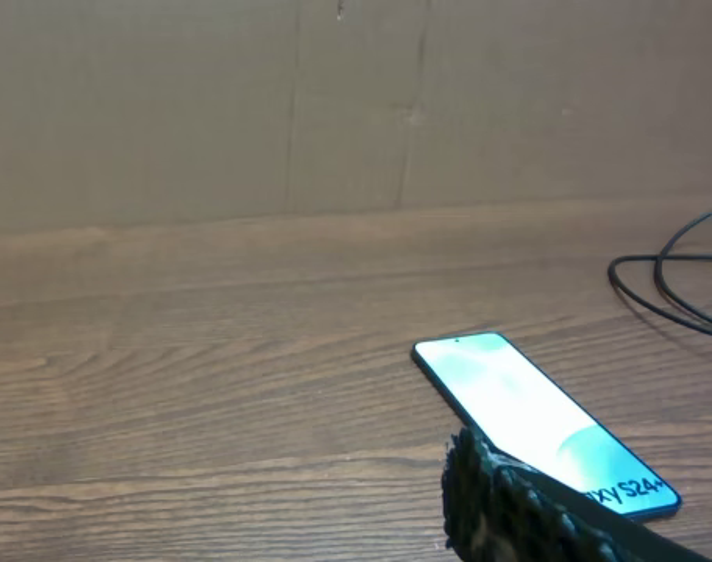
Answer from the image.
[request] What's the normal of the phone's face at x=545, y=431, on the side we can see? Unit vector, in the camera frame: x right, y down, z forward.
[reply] [0.09, -0.86, -0.50]
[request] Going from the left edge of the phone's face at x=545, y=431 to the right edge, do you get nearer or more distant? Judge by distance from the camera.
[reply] more distant
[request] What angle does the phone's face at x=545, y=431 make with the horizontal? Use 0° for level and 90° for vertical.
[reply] 1 degree
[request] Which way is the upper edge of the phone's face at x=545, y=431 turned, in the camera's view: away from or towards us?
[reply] away from us
